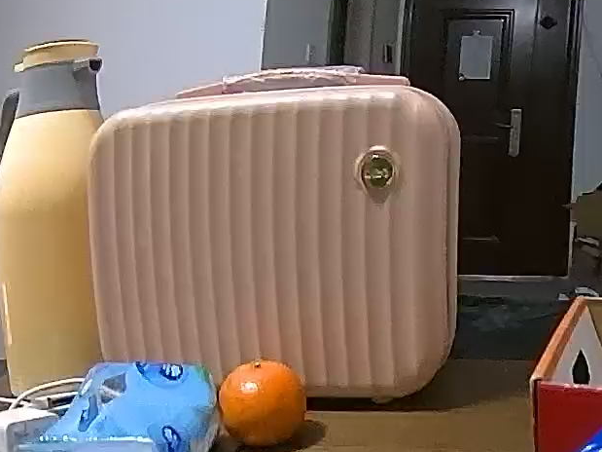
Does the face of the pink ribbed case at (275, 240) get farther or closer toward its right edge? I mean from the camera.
Closer.
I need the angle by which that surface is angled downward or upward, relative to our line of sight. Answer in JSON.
{"direction": "down", "degrees": 8}
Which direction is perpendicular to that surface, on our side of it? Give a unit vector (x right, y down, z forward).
[-0.30, 0.11, -0.95]
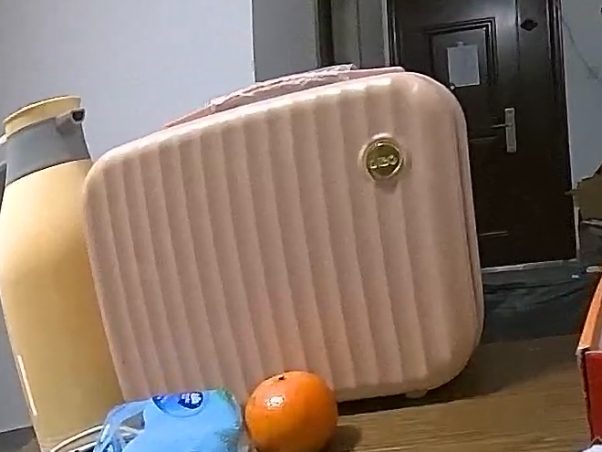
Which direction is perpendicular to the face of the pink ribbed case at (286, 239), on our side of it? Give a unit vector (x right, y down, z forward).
[-0.30, 0.12, -0.94]
